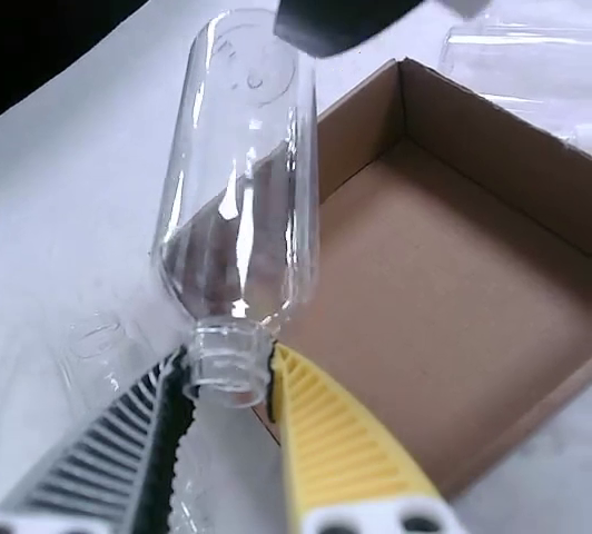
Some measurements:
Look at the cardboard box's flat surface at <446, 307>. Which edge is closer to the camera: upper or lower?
the lower edge
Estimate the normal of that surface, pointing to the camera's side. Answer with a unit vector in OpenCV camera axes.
[-0.18, -0.47, -0.86]
